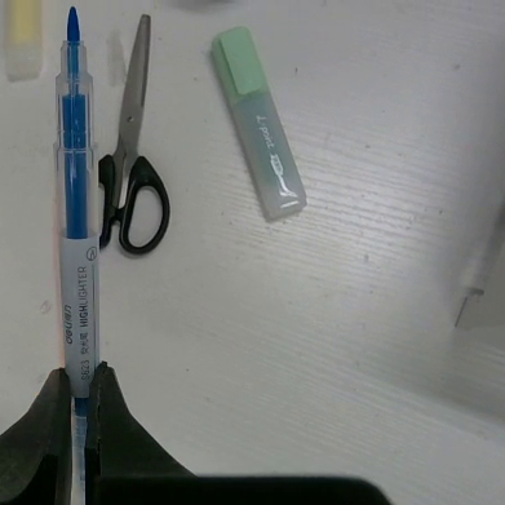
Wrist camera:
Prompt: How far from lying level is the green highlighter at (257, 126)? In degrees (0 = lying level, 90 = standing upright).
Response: 3°

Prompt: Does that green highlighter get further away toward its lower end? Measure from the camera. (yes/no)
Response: no

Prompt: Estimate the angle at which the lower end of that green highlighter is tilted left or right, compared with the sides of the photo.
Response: right by 19°

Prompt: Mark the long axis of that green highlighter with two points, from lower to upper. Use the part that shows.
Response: (287, 215) and (225, 32)

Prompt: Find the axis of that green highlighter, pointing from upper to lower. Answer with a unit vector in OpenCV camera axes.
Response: [0.31, 0.95, -0.09]

